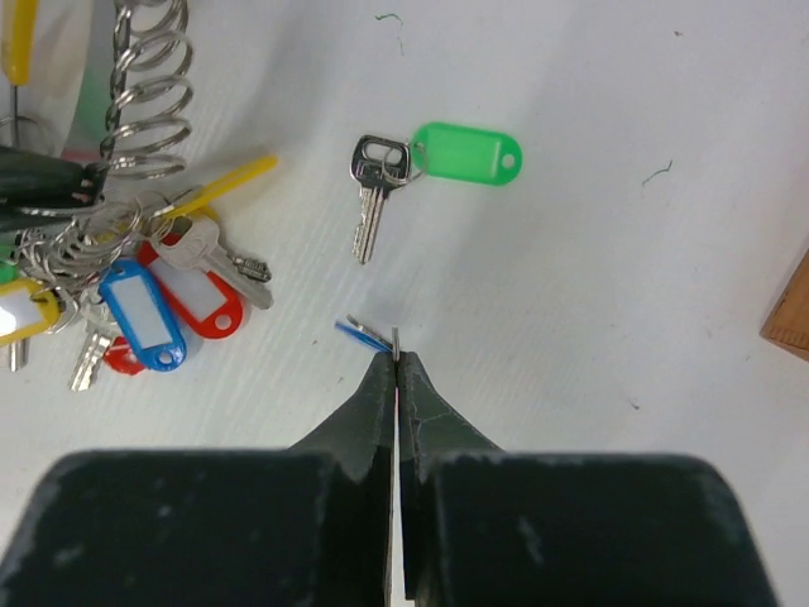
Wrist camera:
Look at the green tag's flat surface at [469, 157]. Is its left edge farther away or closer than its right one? closer
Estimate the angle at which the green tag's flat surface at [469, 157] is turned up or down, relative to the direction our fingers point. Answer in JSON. {"direction": "up", "degrees": 40}
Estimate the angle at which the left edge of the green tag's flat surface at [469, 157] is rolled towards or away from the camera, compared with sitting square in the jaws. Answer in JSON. {"direction": "towards", "degrees": 8}
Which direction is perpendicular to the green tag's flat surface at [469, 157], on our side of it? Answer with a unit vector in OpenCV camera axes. x=0.15, y=0.19, z=-0.97
